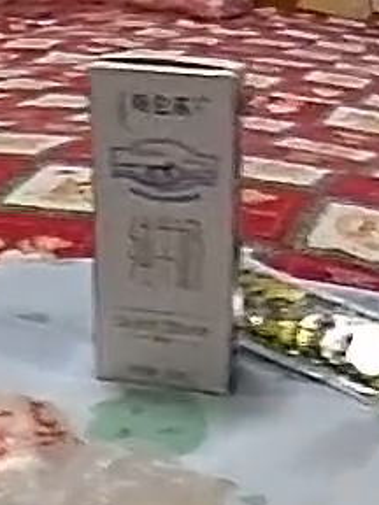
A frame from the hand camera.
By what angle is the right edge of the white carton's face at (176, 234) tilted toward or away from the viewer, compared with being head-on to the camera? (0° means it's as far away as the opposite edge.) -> toward by 6°
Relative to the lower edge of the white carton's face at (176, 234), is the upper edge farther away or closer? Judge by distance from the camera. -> closer
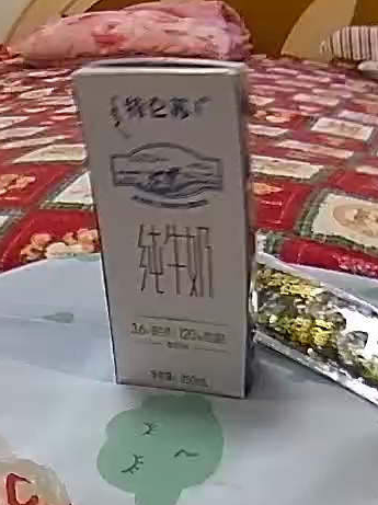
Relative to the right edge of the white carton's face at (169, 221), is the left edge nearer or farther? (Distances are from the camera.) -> farther
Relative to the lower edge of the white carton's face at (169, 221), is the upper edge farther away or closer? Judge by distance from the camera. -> closer
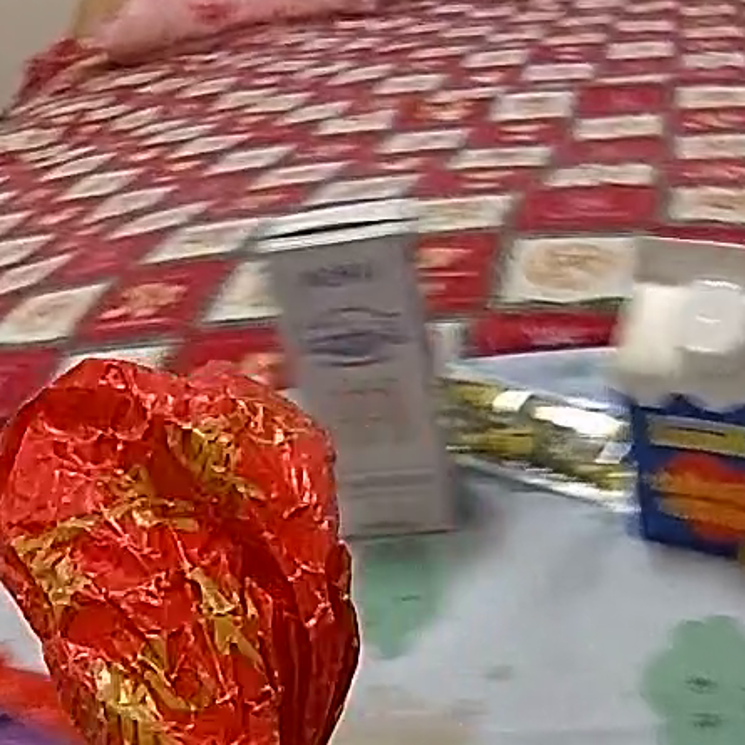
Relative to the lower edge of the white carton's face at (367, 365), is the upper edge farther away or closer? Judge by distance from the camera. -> closer
